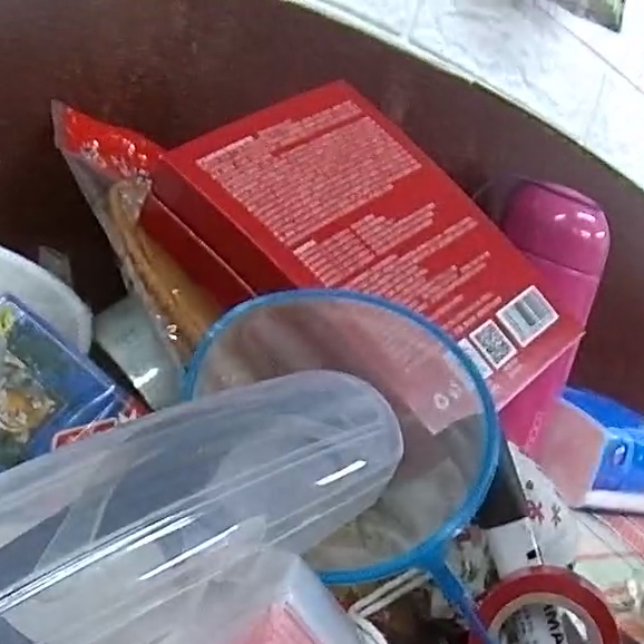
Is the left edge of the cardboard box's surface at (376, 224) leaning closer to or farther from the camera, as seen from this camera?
Closer
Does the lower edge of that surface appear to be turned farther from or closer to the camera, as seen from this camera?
Closer
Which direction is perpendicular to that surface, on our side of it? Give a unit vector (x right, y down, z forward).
(0.39, -0.48, -0.78)
